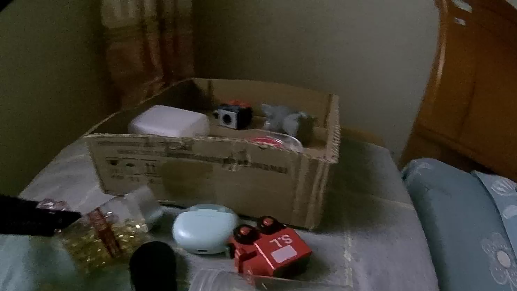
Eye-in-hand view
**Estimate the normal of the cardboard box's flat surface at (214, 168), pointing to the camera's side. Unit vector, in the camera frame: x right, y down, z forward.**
(-0.23, 0.41, -0.88)

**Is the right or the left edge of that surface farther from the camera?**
the left edge

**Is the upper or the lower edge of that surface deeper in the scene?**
the lower edge

